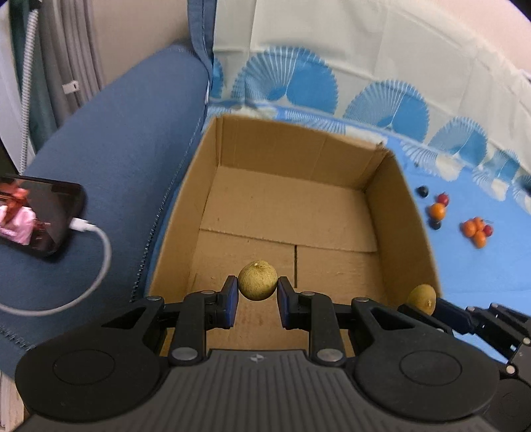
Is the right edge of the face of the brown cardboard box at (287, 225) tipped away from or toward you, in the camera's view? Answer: Away
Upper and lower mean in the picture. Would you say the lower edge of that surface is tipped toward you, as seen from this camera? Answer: Yes
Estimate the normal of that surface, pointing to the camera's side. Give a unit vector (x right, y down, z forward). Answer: x=0.15, y=-0.59, z=-0.80
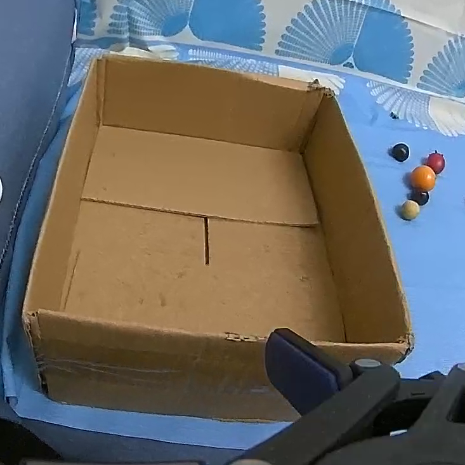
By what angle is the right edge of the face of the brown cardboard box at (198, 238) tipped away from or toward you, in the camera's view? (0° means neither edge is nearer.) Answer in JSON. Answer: {"direction": "away", "degrees": 13}
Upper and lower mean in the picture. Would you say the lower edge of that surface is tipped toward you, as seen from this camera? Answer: Yes
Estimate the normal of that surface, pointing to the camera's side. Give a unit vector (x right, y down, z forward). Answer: x=0.23, y=-0.63, z=-0.74
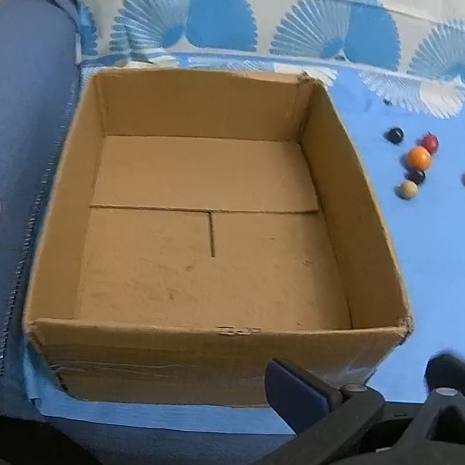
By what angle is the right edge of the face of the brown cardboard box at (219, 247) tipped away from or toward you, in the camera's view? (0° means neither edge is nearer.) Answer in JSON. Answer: {"direction": "away", "degrees": 7}
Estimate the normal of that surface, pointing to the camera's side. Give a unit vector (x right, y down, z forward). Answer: x=0.12, y=-0.63, z=-0.77
